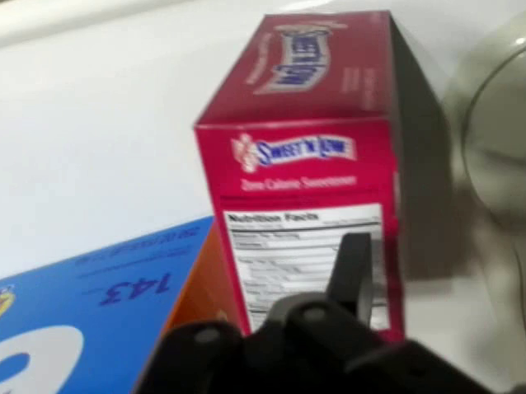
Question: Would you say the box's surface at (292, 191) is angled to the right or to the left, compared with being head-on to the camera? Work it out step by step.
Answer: Normal (right, down, forward): x=-0.19, y=0.50, z=-0.84
Result: to the left

